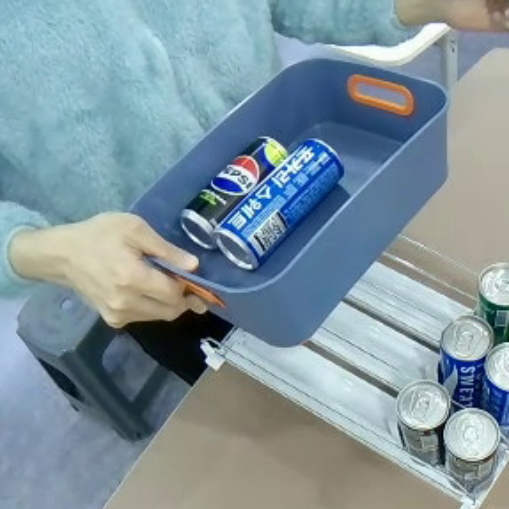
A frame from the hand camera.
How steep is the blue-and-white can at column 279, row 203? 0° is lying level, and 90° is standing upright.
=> 0°.
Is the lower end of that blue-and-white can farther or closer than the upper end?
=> Closer.
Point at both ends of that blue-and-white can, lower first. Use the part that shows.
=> column 229, row 259 and column 331, row 149
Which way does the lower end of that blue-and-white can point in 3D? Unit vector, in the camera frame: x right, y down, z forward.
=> (-0.62, 0.71, -0.34)
